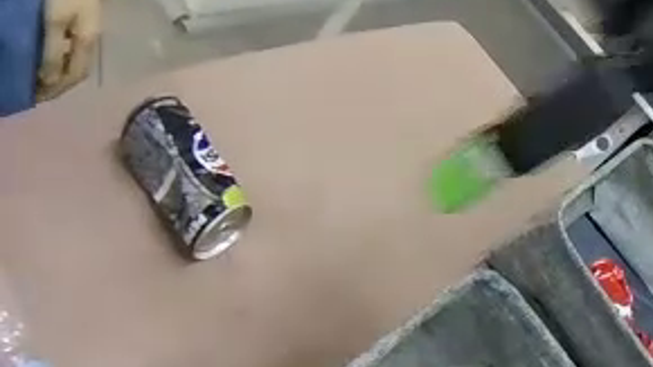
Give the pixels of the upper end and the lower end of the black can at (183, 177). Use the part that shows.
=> (139, 106) and (229, 247)
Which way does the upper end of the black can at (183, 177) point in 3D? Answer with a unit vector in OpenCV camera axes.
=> (-0.58, -0.75, 0.32)
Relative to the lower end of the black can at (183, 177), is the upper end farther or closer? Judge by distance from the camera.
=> farther
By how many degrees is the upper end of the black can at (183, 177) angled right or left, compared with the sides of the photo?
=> 33 deg left
